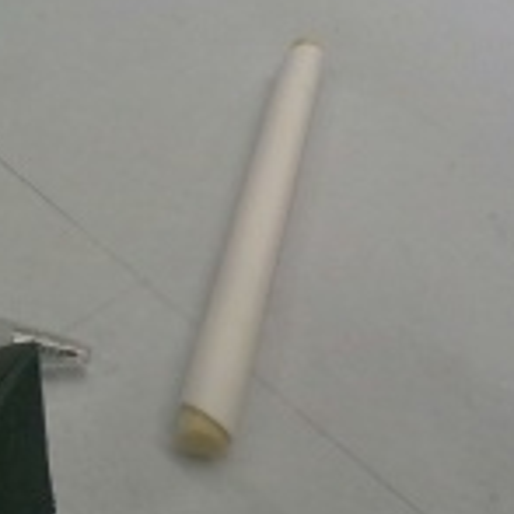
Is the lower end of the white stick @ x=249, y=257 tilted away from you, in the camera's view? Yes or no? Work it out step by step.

Ends: lower x=195, y=459; upper x=308, y=42
Axis, upper to lower (right, down, forward): [-0.18, 0.67, -0.72]
Result: No

